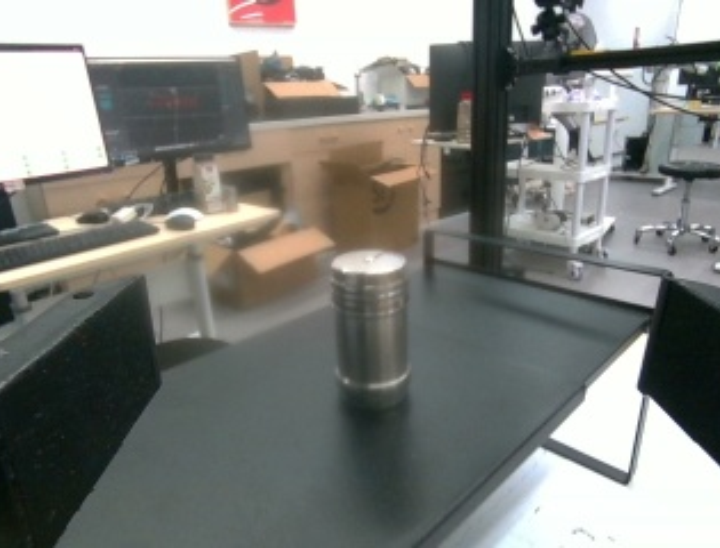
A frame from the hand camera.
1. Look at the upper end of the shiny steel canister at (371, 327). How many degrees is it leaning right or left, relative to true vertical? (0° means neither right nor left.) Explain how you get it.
Ends: upper (366, 250); lower (376, 407)
Axis, lower to upper (right, down, forward): (-0.07, -0.95, -0.32)
Up: (-0.03, -0.95, -0.33)
Result: Left by 2°.
